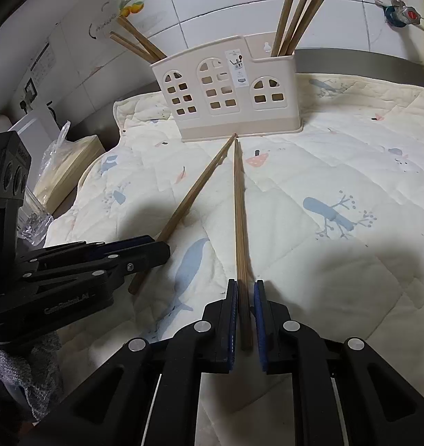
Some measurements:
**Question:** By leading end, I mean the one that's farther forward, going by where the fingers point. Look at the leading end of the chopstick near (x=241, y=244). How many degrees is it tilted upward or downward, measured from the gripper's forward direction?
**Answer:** 34° upward

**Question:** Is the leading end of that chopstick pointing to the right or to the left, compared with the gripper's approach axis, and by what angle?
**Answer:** 3° to the left

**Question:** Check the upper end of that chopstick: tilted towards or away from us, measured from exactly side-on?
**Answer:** Away from us

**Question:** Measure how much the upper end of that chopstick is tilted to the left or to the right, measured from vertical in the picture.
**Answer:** 3° to the left

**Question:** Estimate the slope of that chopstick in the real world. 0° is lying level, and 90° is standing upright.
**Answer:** 0°

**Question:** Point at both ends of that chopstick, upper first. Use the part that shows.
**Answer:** (x=236, y=139) and (x=246, y=350)

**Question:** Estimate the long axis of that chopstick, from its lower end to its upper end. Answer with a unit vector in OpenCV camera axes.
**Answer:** [0.06, -0.72, 0.69]

